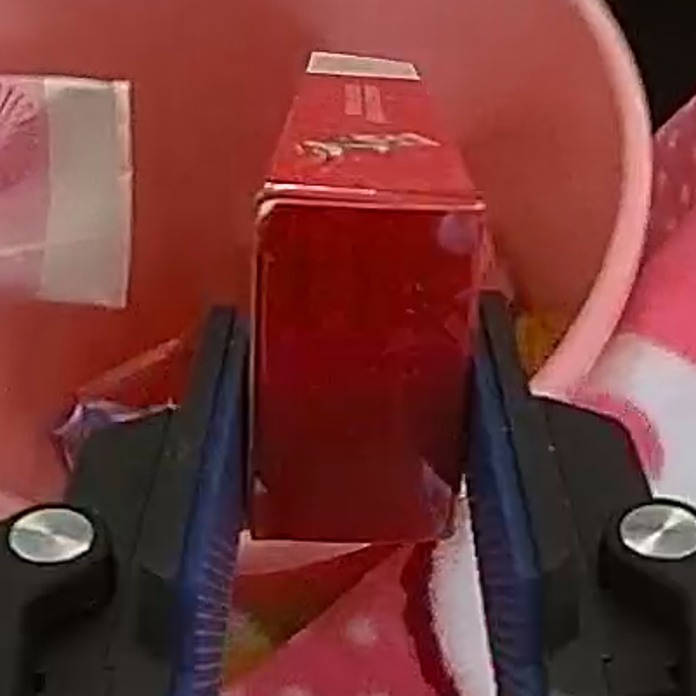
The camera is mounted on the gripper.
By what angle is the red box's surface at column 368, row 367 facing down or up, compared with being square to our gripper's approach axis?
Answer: up by 4 degrees
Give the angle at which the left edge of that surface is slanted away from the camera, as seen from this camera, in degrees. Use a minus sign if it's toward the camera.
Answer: -4
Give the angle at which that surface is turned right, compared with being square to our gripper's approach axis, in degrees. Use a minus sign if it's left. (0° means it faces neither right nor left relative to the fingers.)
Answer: 2
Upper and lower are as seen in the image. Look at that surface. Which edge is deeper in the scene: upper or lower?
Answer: the lower edge
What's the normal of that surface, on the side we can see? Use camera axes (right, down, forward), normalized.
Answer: x=0.04, y=0.44, z=-0.90
